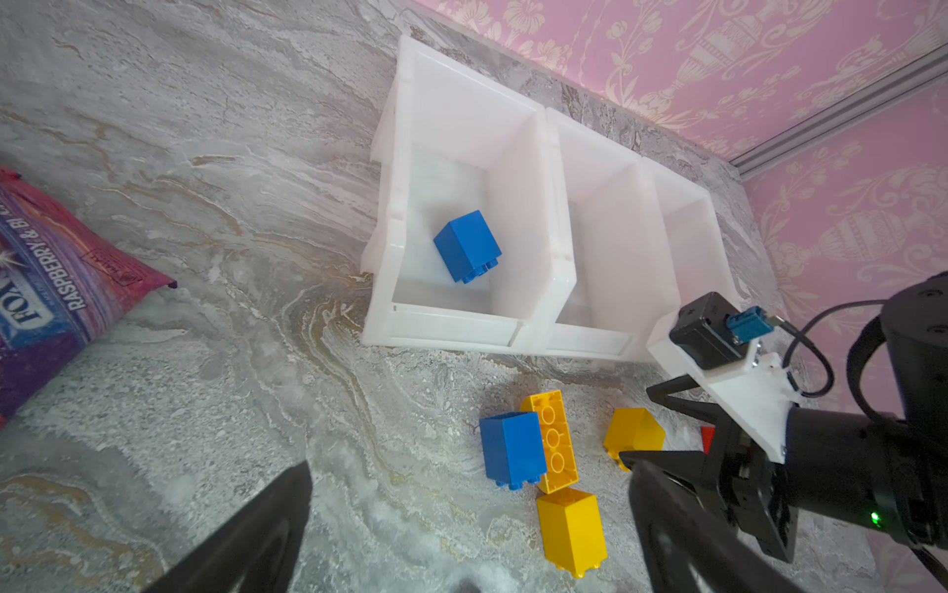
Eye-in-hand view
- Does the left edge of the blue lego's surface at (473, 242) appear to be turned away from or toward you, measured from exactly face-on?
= Toward.
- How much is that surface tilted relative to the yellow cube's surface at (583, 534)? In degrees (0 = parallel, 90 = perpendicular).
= 2 deg.
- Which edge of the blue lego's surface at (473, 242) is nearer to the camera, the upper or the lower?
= Lower.
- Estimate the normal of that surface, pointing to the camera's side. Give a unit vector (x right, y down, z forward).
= (0.45, -0.27, -0.85)
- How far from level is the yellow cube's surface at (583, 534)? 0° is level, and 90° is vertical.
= 1 deg.
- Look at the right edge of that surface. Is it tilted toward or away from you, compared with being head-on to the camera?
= Away.
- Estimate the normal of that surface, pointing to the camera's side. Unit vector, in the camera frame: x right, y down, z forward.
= (0.48, -0.28, -0.83)
